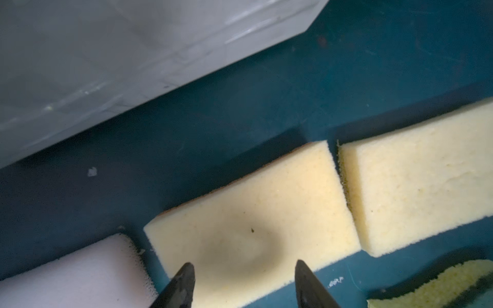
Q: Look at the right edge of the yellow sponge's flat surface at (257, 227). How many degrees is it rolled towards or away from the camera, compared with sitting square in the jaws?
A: 4° away from the camera
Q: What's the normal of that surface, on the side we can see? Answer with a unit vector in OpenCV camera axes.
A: x=0.09, y=0.06, z=-0.99
